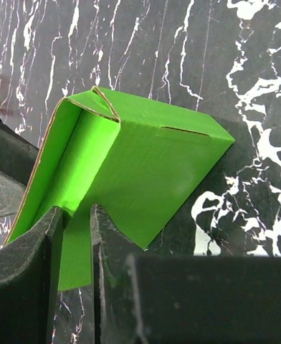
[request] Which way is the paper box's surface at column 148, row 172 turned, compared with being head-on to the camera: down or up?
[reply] Down
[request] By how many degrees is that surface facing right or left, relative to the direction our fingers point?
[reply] 24° right
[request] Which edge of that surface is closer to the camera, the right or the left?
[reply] Left
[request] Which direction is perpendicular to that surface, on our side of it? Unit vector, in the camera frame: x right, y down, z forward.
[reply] [0.52, 0.62, -0.59]
